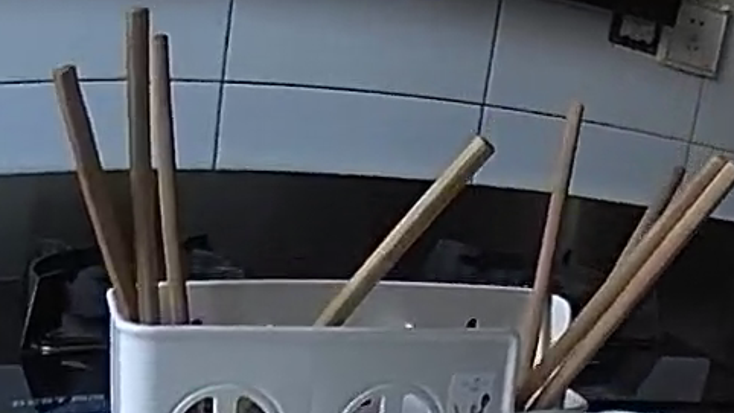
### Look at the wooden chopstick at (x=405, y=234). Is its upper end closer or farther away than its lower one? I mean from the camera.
closer

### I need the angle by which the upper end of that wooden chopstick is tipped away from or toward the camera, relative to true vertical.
9 deg toward the camera

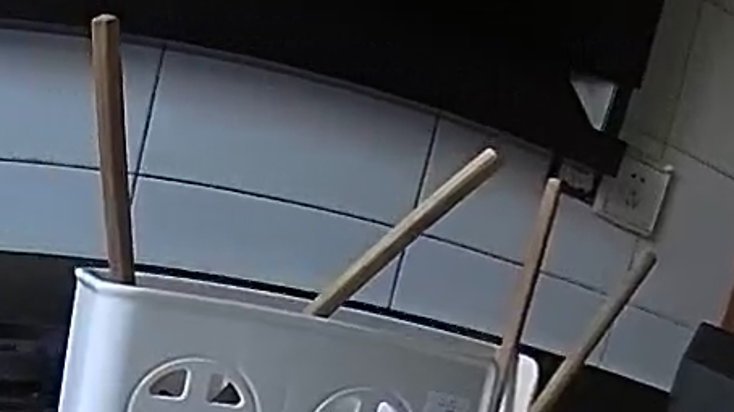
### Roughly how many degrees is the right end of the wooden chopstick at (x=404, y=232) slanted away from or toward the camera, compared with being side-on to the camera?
2 deg toward the camera

